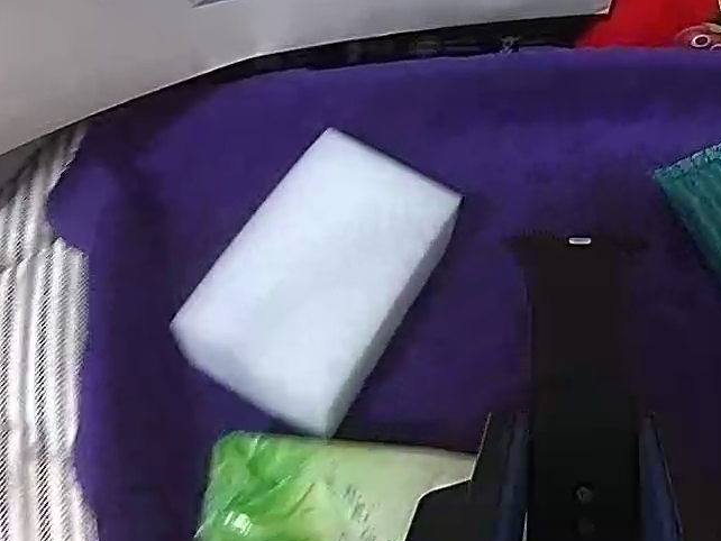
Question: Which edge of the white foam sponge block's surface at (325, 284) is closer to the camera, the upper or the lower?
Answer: lower

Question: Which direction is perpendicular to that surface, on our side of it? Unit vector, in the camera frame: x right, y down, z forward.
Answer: [0.04, -0.48, -0.88]

